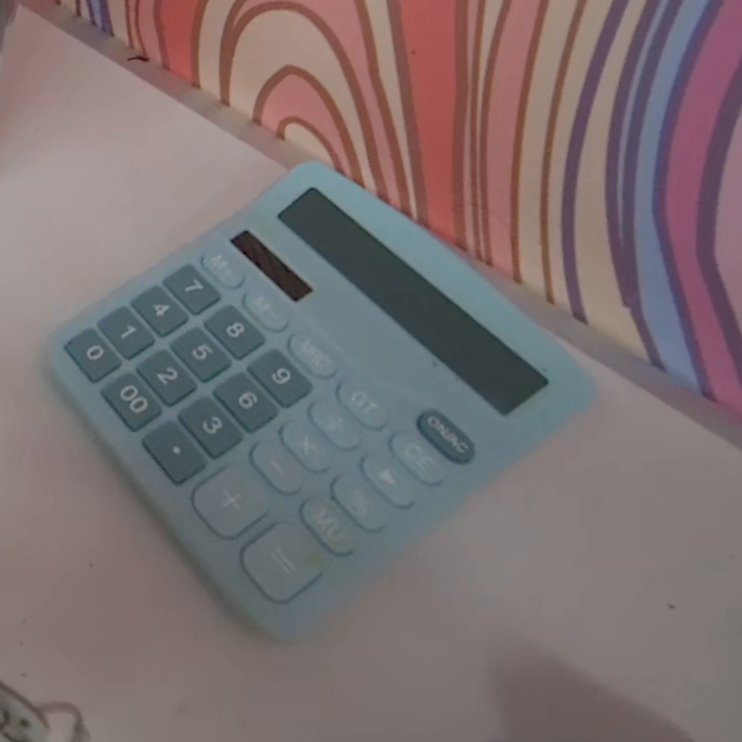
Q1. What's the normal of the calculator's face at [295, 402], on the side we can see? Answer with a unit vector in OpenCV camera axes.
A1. [0.35, -0.44, -0.83]

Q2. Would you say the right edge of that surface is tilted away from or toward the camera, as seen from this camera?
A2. away from the camera

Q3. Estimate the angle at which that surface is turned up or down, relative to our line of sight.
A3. up by 25 degrees

